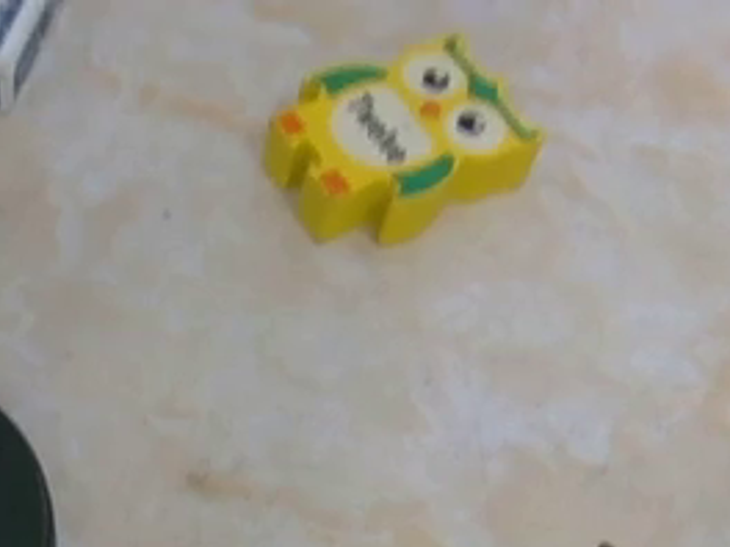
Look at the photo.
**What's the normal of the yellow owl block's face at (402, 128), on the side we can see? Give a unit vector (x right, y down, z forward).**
(0.20, -0.62, -0.76)

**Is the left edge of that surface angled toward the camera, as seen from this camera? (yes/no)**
yes

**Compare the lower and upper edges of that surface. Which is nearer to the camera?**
the lower edge

